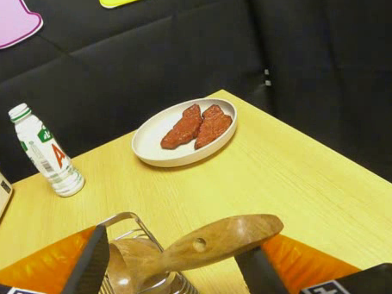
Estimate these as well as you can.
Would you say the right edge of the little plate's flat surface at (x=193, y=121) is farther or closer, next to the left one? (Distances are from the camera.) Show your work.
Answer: Normal (right, down, forward): [-0.40, -0.74, -0.54]
Result: Closer.
